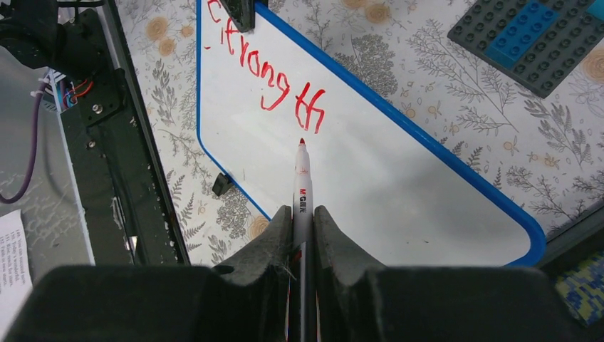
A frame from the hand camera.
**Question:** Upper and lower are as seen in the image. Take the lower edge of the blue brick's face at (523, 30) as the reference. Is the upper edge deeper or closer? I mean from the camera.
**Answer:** Deeper

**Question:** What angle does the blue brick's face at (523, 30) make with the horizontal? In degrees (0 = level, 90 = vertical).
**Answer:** 1 degree

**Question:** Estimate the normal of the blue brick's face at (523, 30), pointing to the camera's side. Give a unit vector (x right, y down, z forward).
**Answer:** x=-0.25, y=-0.21, z=-0.95

